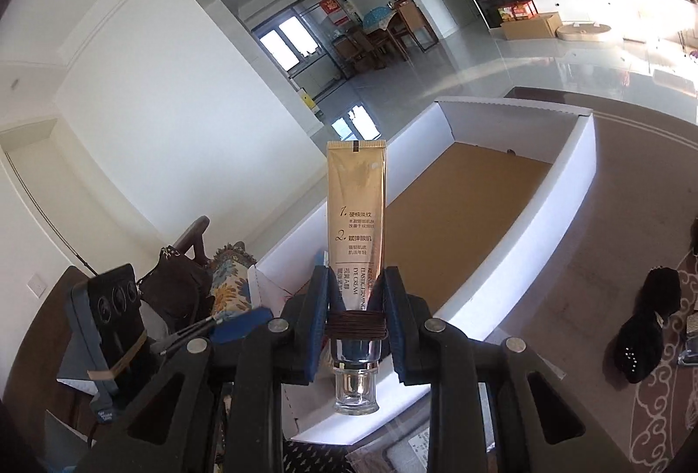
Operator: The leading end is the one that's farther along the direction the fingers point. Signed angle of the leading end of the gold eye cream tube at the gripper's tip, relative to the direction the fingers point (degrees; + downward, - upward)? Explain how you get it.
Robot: Ends: upper [357, 140]; lower [354, 414]
Axis, lower to upper (right, down, forward): x=0.01, y=-0.99, z=0.11
Fingers: x=0.02, y=-0.37, z=0.93
Result: -62
